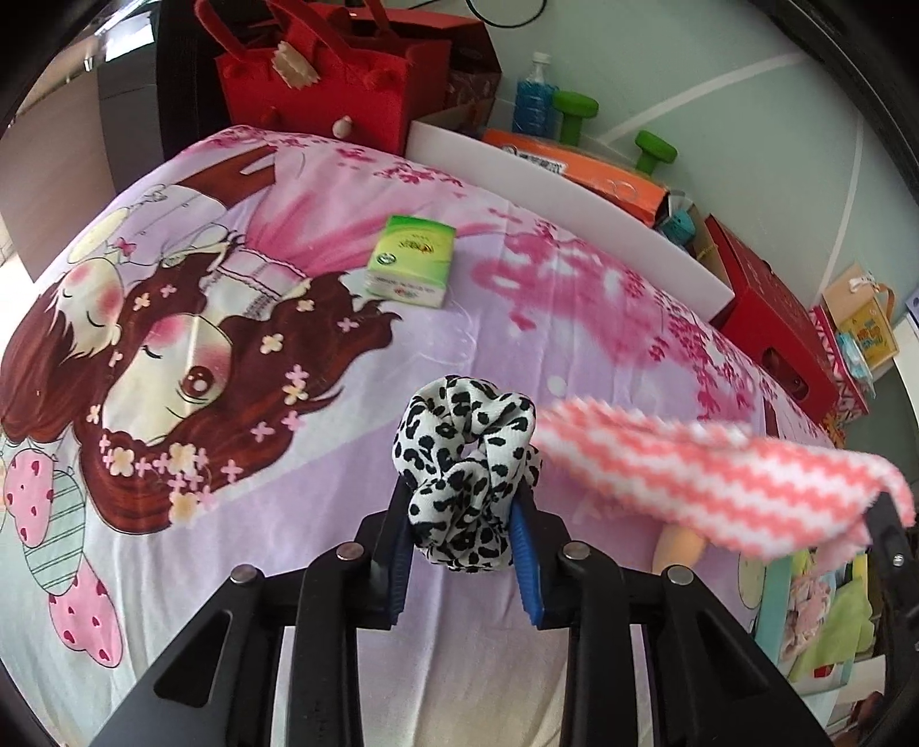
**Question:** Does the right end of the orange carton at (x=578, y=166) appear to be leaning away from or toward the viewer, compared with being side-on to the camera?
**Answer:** Toward

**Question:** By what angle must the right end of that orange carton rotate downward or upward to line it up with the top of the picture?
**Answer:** Turn it 23 degrees up

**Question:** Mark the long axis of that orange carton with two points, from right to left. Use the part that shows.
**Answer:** (x=667, y=212) and (x=484, y=133)

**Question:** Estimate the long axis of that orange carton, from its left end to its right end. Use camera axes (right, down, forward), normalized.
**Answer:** [0.69, 0.60, -0.41]

